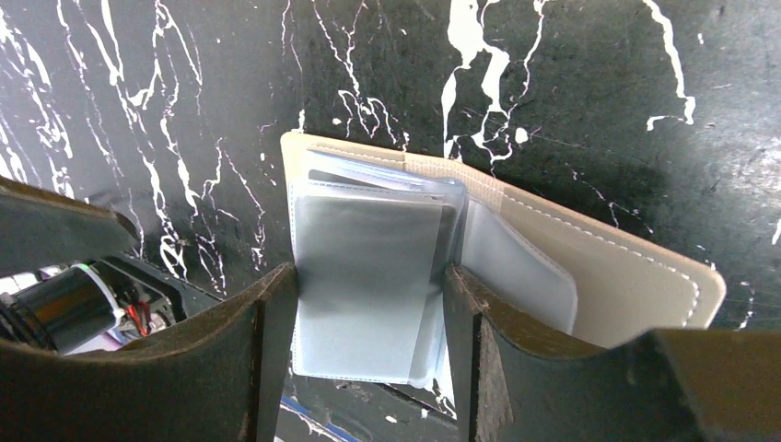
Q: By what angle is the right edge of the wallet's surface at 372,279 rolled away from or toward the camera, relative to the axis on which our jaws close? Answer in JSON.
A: {"direction": "toward", "degrees": 1}
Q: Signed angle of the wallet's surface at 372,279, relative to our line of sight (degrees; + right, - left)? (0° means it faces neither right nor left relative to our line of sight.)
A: -3
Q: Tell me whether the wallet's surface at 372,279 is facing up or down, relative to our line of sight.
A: down
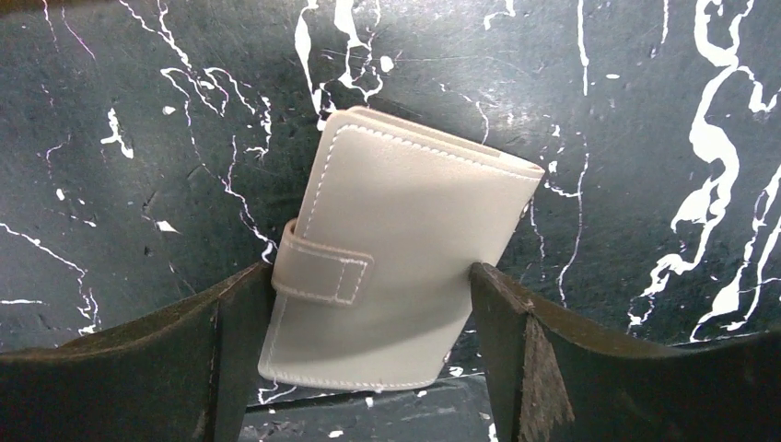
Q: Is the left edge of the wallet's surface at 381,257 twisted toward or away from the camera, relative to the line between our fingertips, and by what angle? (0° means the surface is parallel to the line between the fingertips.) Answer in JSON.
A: {"direction": "toward", "degrees": 11}
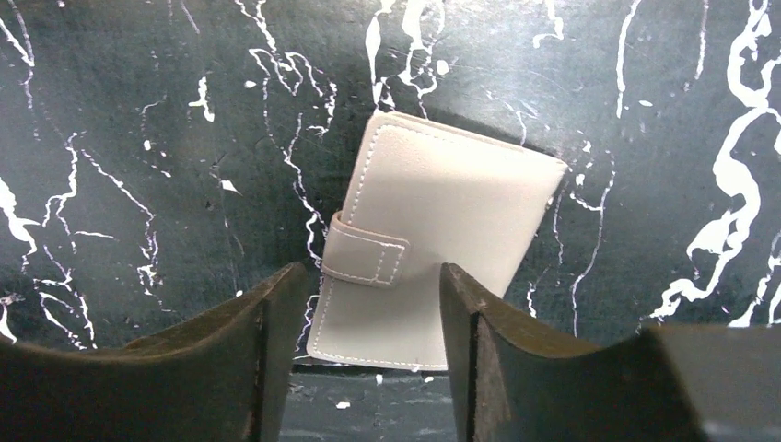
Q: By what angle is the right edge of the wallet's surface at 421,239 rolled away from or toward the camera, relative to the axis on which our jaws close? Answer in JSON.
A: {"direction": "away", "degrees": 4}
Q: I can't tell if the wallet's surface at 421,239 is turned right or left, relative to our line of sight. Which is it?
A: right
